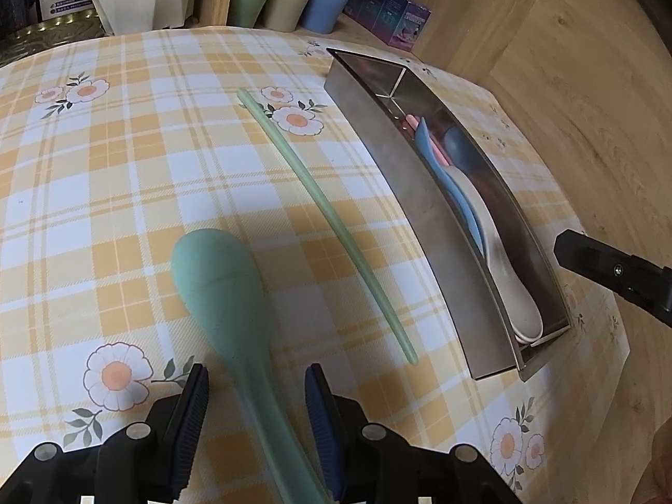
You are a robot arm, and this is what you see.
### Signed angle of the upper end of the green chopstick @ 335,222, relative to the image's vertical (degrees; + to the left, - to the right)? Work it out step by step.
Ends: upper 239,91; lower 415,363
Result: 33

